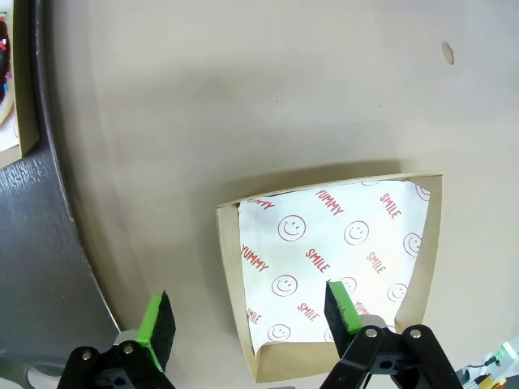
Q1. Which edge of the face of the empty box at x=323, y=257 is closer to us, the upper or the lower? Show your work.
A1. Normal (right, down, forward): [0.07, 0.28, -0.96]
Result: the upper edge

